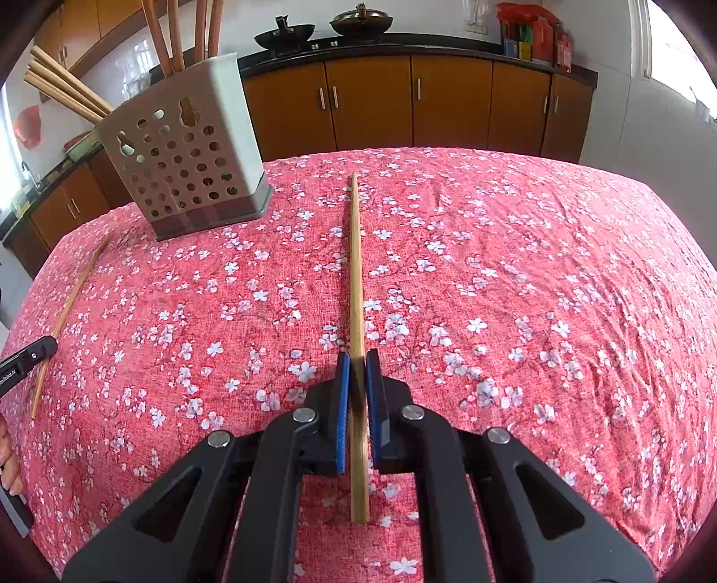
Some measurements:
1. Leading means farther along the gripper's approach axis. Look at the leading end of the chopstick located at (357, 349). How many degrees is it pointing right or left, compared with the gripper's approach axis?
left by 1°
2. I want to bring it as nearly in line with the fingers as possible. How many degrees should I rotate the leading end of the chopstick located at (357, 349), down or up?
turn it down by 35°
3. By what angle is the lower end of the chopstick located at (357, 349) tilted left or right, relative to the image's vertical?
right by 1°
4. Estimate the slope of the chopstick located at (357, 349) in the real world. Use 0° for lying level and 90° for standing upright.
0°
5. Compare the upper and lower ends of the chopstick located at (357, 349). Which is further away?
the upper end
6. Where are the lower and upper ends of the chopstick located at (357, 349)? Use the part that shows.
(360, 523) and (355, 172)
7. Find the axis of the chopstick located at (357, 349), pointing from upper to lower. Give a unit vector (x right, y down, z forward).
[0.01, 0.77, -0.64]
